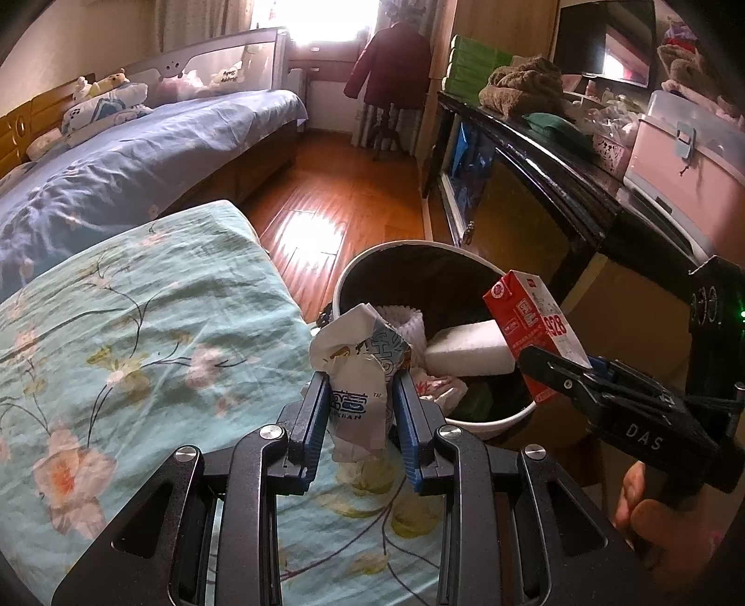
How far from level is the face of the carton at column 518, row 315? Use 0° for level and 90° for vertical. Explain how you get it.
Normal (right, down, forward): [-0.78, 0.10, -0.62]
Up: [0.16, -0.67, -0.72]
Result: 75°.
